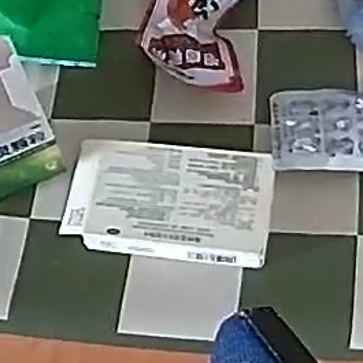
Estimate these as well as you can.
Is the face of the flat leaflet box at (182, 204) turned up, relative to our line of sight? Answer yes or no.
yes
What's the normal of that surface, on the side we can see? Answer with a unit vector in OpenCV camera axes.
x=-0.05, y=-0.41, z=-0.91
